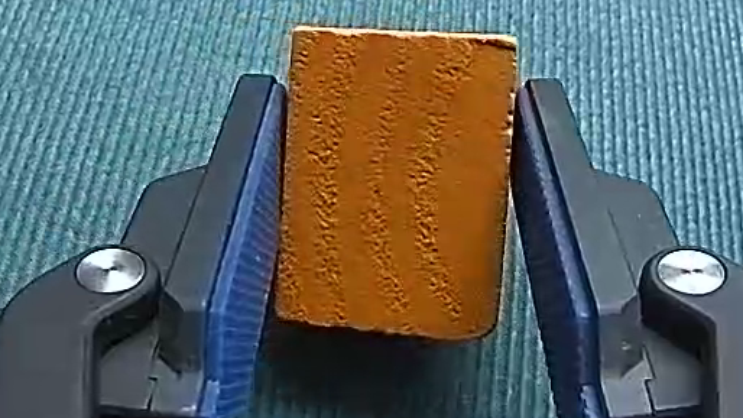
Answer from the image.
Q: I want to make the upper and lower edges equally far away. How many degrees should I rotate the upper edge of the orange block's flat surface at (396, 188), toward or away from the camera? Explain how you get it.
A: Normal (right, down, forward): [-0.09, 0.15, -0.98]
Result: Turn it away from the camera by 8 degrees
